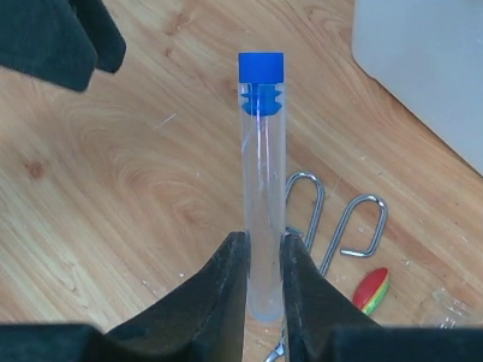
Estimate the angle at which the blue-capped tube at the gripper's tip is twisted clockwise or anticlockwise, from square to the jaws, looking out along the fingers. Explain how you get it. Ends: upper [261, 52]; lower [267, 321]
Axis, lower to upper (right, down, forward): (-0.04, -0.95, -0.31)
Fingers: (0.06, -0.76, 0.65)
Result: 1° anticlockwise
